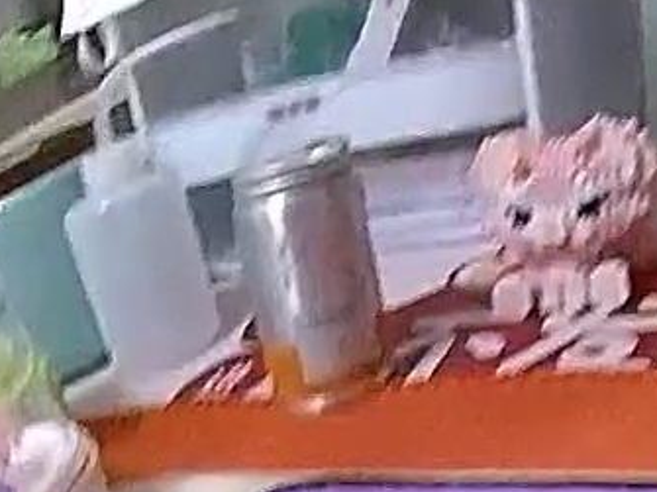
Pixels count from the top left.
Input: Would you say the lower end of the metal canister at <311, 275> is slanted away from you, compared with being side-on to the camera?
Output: yes
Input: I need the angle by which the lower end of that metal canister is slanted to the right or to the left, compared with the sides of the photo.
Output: 9 degrees to the right
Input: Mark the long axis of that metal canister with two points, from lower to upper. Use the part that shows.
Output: <333, 404> and <293, 147>
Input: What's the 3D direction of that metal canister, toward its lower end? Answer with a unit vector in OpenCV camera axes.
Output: x=0.20, y=0.96, z=0.17
